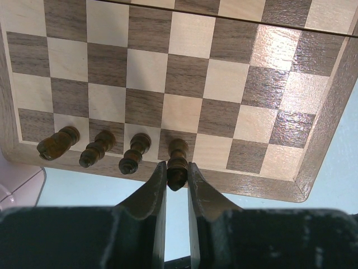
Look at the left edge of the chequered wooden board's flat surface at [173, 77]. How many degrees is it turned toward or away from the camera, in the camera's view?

away by 4°

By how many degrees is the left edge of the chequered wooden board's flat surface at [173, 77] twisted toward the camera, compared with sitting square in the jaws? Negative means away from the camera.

-3

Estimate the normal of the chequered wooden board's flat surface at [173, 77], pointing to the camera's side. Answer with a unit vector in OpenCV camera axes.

x=-0.05, y=0.35, z=-0.93

